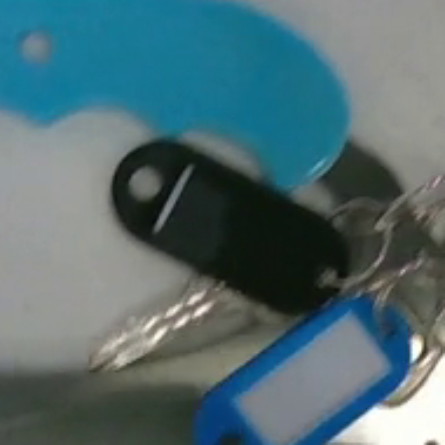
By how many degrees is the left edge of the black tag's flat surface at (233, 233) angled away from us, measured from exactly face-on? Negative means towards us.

3

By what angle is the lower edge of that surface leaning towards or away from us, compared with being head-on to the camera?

6 degrees towards

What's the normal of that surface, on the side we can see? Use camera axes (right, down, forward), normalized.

(-0.07, -0.11, -0.99)

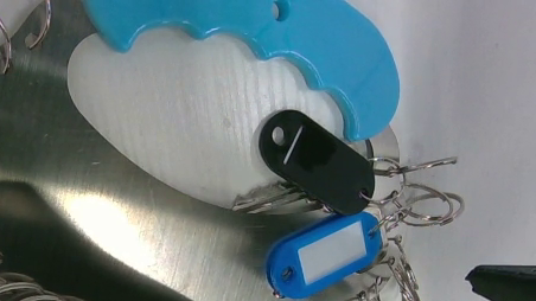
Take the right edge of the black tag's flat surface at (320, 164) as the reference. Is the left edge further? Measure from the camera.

No

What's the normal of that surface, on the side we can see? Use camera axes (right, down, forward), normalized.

(0.48, -0.05, -0.88)

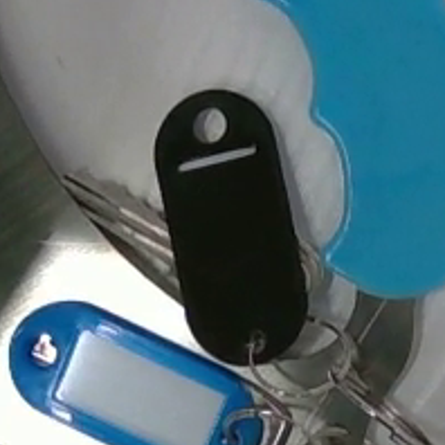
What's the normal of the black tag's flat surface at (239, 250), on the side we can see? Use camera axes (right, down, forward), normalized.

(-0.28, -0.06, -0.96)

